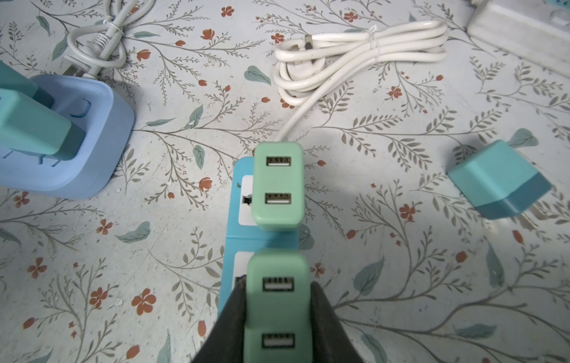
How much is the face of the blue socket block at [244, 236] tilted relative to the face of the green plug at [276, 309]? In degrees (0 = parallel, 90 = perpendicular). 6 deg
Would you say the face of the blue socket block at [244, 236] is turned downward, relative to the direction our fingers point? no
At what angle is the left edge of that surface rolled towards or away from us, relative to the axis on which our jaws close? 3 deg away from us
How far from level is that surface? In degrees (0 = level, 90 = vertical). 2 deg
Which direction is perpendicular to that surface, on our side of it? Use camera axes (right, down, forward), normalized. [-0.02, -0.28, -0.96]
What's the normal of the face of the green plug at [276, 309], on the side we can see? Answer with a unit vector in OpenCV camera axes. [0.08, -0.22, -0.97]
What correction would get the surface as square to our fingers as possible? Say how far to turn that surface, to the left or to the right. turn it 3 deg to the left
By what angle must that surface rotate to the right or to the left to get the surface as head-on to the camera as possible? turn it 2 deg to the left
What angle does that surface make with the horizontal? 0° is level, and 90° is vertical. 6 deg
